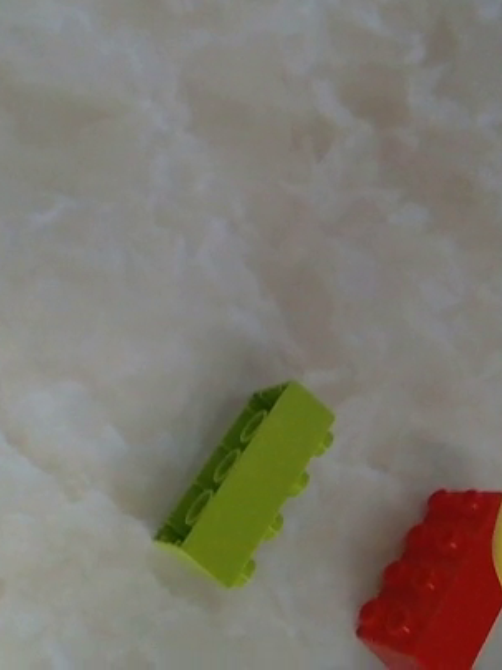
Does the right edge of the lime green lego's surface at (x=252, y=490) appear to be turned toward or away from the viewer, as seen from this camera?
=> Away
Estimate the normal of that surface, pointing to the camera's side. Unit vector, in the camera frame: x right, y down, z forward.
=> [0.38, -0.22, -0.90]
